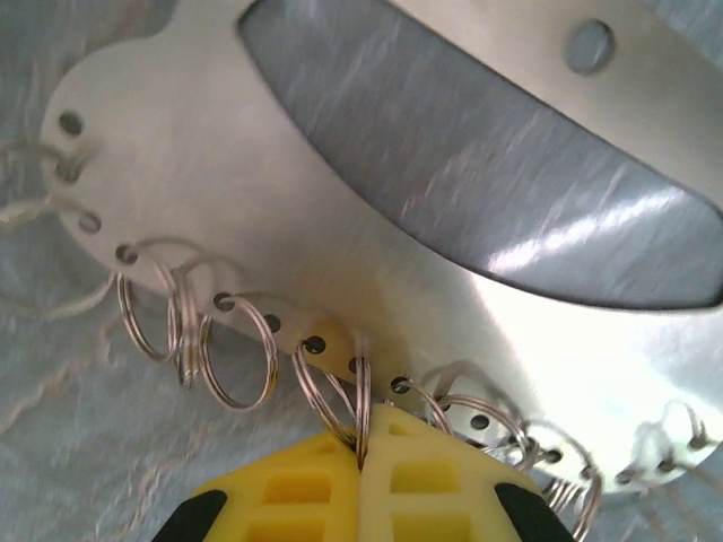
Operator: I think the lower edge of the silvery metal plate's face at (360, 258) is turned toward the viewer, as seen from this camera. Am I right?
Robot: No
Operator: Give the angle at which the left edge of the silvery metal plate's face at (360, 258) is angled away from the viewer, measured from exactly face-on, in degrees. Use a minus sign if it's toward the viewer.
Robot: 1
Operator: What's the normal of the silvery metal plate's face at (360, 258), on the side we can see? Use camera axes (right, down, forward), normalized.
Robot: x=-0.01, y=0.35, z=-0.94
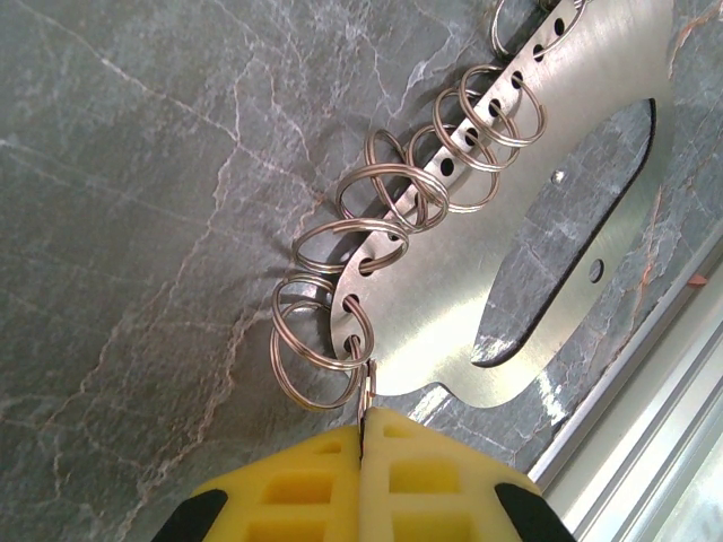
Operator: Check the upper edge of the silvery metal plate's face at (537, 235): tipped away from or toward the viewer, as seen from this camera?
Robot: Toward
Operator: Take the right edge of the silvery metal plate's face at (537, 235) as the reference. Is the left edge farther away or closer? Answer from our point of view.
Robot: Closer
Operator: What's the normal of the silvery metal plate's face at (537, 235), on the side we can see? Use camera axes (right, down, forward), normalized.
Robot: x=0.50, y=0.18, z=-0.85
